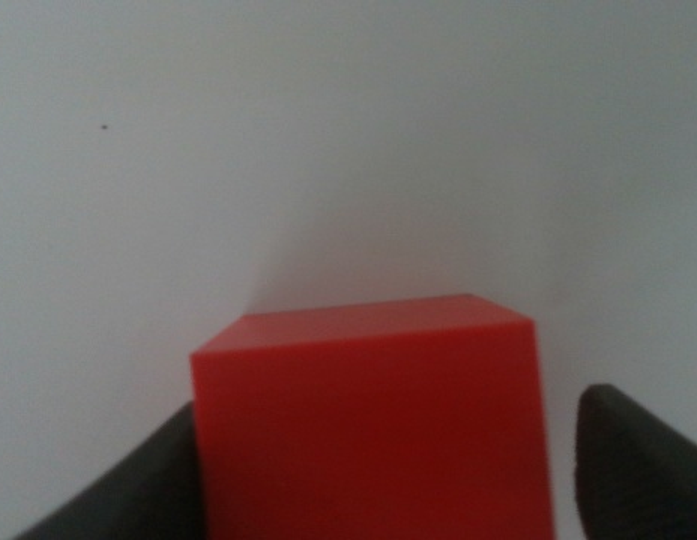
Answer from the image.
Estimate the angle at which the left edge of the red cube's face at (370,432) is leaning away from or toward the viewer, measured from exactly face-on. Toward the viewer by 3 degrees
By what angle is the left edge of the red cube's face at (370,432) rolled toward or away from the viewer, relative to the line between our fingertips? Toward the viewer by 5 degrees
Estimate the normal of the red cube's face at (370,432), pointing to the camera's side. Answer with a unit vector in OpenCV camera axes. [0.02, 0.05, -1.00]
